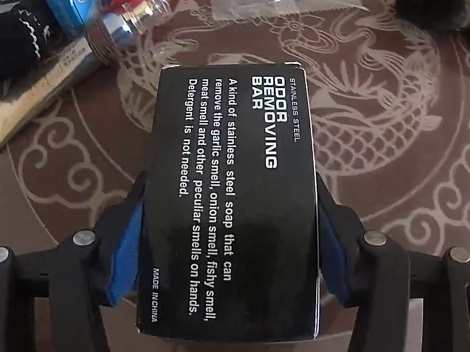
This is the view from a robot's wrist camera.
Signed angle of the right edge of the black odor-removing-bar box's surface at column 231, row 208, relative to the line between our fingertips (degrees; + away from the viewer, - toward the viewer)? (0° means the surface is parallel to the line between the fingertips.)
-3

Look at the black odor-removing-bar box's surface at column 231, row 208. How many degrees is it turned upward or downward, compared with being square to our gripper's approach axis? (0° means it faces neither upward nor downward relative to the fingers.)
45 deg up

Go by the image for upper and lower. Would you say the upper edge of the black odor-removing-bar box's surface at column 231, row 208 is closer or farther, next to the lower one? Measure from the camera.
farther

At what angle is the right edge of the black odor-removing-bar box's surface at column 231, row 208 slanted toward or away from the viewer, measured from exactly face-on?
2 deg toward

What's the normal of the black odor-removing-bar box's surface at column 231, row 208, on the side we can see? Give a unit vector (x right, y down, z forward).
(-0.03, -0.27, -0.96)

